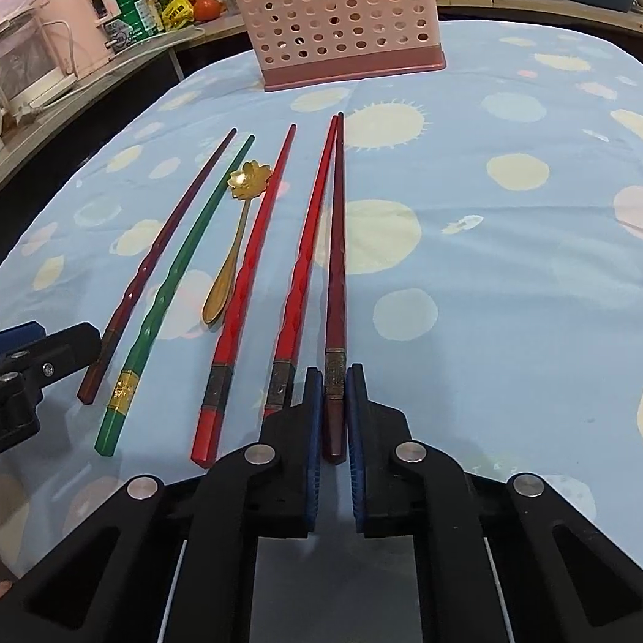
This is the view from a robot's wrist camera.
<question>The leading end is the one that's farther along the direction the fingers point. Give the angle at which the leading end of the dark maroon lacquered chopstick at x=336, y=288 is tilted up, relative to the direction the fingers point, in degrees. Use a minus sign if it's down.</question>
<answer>34</answer>
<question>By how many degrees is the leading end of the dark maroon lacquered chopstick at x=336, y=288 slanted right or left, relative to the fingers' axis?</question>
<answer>1° right.</answer>
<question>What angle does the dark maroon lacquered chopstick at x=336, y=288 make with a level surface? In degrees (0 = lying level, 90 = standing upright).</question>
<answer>1°.</answer>
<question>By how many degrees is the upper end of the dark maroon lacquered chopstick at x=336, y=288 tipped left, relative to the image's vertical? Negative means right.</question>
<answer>-1</answer>
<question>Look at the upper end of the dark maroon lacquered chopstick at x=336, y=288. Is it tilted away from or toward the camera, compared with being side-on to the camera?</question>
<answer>Away.</answer>
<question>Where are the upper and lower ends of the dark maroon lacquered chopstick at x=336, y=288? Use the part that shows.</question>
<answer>x=340, y=112 and x=332, y=464</answer>
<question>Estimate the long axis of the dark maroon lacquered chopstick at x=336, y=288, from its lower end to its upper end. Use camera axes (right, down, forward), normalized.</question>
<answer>[0.04, -0.81, 0.58]</answer>
